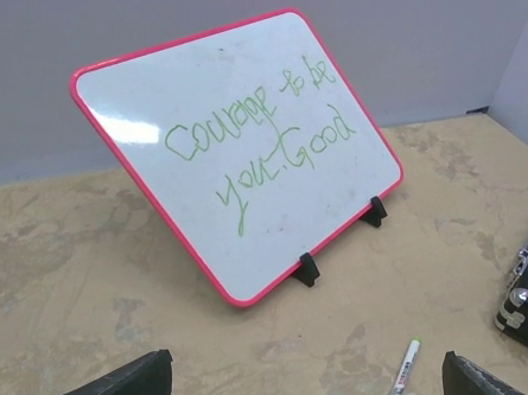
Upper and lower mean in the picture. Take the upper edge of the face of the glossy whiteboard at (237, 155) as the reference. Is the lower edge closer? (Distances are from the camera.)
yes
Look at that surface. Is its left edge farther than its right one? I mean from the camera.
no
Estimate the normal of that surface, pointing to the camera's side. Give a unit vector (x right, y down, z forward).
x=0.46, y=-0.39, z=-0.80
